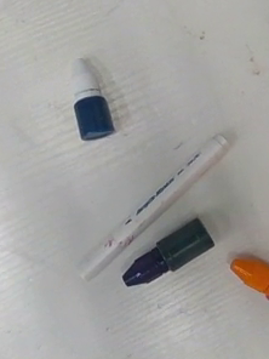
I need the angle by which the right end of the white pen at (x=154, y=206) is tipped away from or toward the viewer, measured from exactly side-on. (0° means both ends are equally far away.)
0°.
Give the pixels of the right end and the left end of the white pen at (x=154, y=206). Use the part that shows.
(x=225, y=139) and (x=81, y=275)
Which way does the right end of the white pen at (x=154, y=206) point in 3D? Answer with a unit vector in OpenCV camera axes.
x=0.73, y=-0.68, z=0.00
